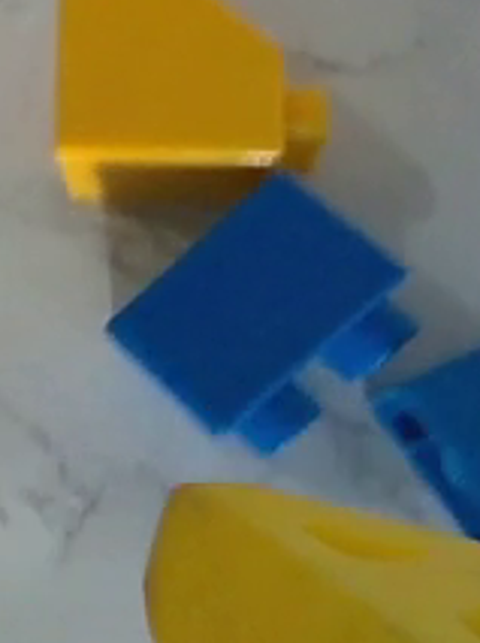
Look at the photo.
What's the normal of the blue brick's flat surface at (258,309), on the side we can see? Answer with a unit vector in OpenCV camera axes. x=0.05, y=-0.13, z=-0.99
